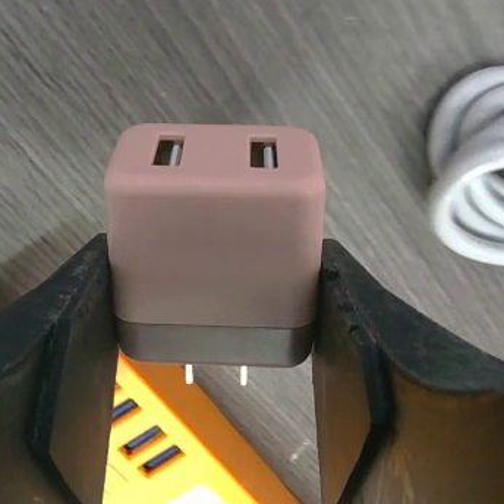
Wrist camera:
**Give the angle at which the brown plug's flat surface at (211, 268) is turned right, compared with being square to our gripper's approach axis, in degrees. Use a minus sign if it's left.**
-3

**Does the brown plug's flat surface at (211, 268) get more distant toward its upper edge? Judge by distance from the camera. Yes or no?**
no

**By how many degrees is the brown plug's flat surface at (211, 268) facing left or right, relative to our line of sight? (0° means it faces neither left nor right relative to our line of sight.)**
4° left

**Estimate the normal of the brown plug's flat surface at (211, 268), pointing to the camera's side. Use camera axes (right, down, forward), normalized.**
x=-0.01, y=0.49, z=-0.87

